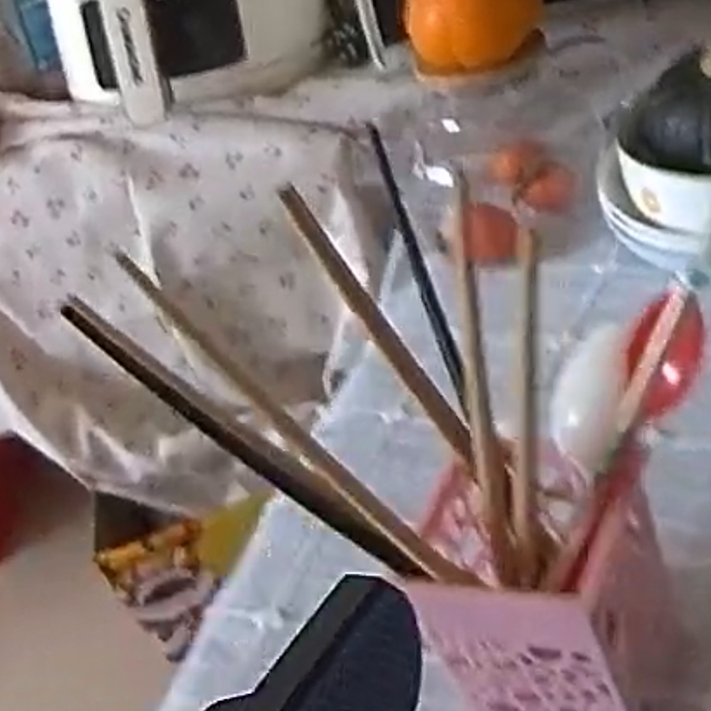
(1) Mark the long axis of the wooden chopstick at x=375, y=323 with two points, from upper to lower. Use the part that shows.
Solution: x=282, y=187 and x=473, y=455
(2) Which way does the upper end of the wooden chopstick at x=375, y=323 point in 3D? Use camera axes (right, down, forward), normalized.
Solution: [-0.60, -0.80, -0.01]
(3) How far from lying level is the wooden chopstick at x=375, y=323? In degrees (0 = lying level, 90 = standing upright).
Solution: 56 degrees
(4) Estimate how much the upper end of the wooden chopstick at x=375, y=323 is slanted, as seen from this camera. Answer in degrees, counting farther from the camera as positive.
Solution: 0
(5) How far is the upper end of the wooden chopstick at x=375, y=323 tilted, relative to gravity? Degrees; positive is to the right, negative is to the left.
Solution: -17
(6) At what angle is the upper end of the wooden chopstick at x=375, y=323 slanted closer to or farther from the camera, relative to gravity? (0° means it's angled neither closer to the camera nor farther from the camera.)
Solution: Farther from the camera by 31 degrees
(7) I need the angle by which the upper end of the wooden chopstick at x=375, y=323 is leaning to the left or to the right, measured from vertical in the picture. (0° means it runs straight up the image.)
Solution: To the left by 35 degrees
